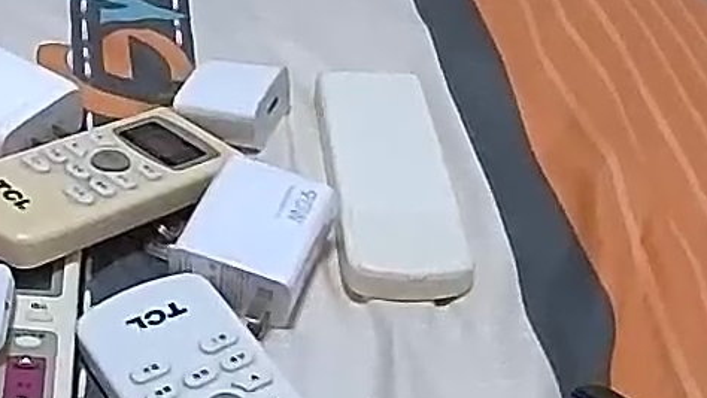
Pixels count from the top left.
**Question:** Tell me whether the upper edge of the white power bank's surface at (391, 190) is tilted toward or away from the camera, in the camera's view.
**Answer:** Away.

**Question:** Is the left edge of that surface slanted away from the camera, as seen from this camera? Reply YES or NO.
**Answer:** NO

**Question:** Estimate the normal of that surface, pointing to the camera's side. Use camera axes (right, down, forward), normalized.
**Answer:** x=0.14, y=-0.76, z=-0.63

